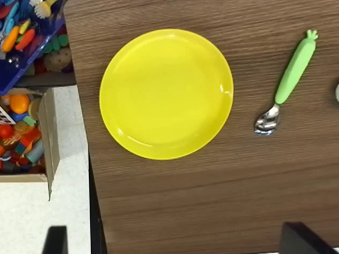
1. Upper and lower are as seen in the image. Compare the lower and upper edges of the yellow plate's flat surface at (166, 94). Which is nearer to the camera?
upper
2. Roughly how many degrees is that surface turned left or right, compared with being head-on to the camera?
3° right
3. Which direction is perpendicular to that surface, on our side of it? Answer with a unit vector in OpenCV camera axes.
x=0.06, y=0.30, z=-0.95
